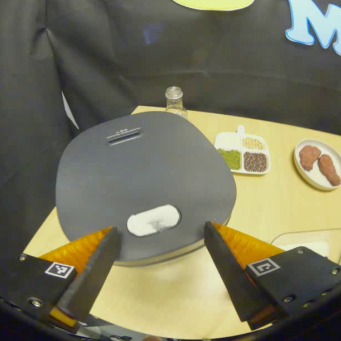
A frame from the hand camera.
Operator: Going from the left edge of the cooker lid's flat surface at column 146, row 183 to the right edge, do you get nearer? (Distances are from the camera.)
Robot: yep
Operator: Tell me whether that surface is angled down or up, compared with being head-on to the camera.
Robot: up
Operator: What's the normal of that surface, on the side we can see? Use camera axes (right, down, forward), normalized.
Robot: (-0.09, -0.55, -0.83)
